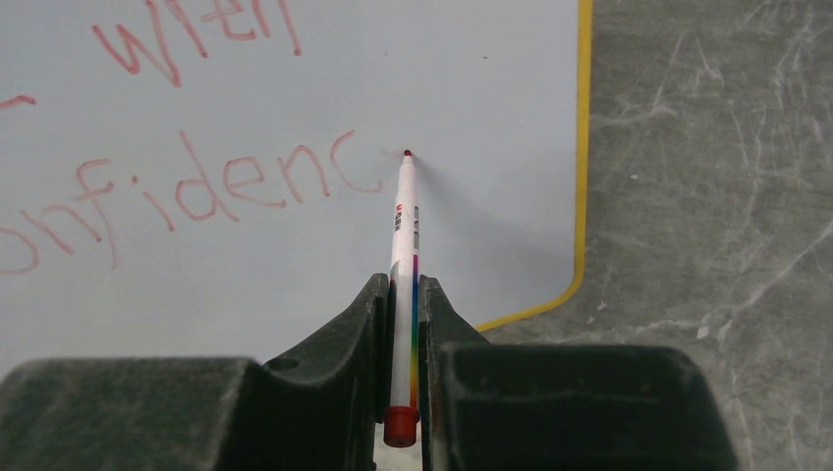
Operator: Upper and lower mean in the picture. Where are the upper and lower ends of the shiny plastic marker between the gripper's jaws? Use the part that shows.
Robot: <407, 150> and <403, 446>
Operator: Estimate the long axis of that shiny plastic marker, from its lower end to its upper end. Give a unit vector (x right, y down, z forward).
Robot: x=-0.01, y=-0.65, z=0.76
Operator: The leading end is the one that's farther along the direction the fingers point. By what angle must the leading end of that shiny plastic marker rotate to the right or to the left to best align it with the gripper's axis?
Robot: Turn it to the right by 2 degrees
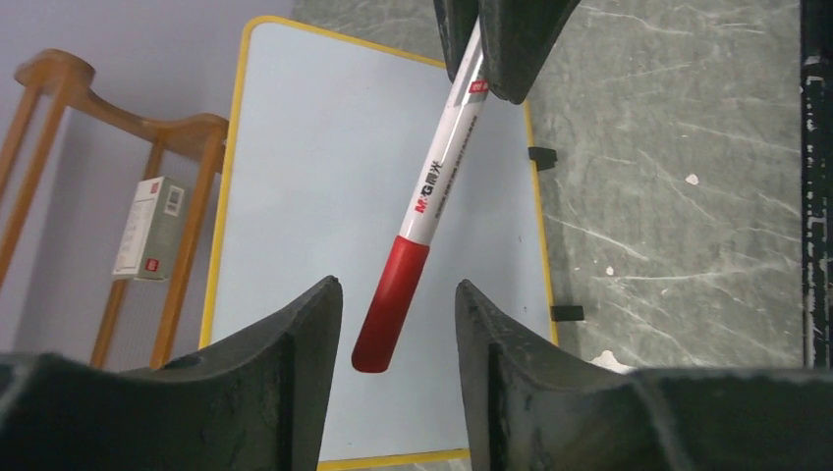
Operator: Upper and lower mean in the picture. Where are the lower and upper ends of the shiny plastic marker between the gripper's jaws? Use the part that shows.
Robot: <366, 373> and <491, 25>
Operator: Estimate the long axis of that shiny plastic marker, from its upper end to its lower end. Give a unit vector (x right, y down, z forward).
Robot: x=-0.34, y=0.94, z=0.10
